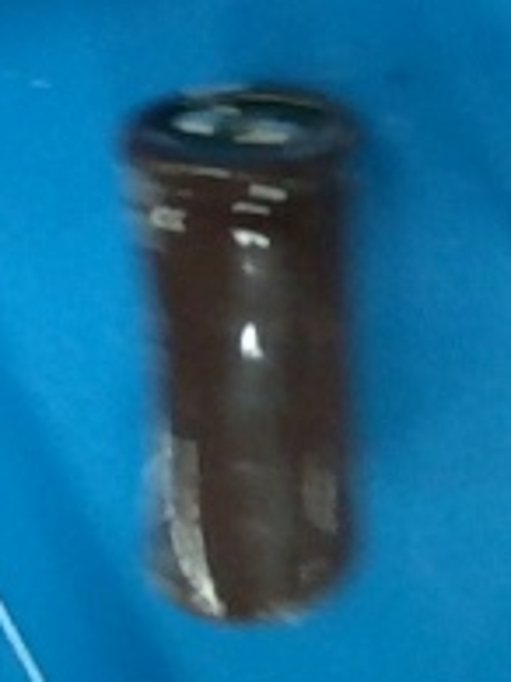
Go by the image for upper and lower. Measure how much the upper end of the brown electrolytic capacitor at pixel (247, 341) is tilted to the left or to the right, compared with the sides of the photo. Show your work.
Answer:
Ends: upper (227, 88); lower (268, 618)
Result: to the left by 4°
